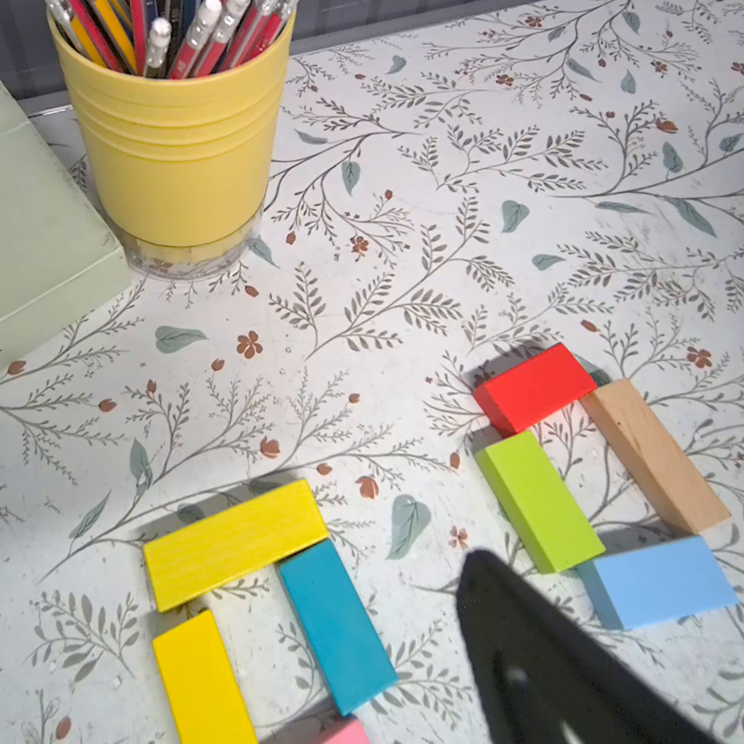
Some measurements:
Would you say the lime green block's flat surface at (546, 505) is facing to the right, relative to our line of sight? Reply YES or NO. YES
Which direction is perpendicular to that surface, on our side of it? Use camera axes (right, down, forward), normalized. [0.25, -0.38, -0.89]
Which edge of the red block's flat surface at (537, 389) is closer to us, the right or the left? Left
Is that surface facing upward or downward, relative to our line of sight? Up
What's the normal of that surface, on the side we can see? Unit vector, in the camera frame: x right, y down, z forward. [0.27, -0.36, -0.89]
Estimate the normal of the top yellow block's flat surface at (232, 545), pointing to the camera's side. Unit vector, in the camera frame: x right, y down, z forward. [0.27, -0.37, -0.89]
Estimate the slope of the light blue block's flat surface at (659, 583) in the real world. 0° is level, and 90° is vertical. 0 degrees
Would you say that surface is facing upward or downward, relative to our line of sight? Up
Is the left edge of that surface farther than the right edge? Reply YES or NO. NO
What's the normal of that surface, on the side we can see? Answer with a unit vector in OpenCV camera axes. [0.27, -0.38, -0.89]
